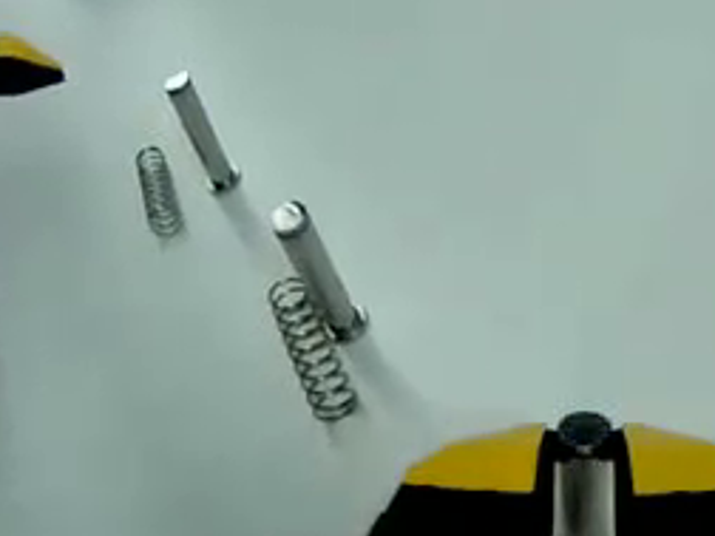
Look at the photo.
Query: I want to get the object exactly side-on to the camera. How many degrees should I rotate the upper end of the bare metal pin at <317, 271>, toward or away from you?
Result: turn it away from me by 50°
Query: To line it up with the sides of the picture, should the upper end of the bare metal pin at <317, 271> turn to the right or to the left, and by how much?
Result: turn it right by 29°
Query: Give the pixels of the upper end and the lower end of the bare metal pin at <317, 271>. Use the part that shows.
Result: <281, 204> and <355, 337>
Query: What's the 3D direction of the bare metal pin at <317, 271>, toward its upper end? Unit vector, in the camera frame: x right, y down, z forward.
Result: [-0.27, -0.58, -0.77]
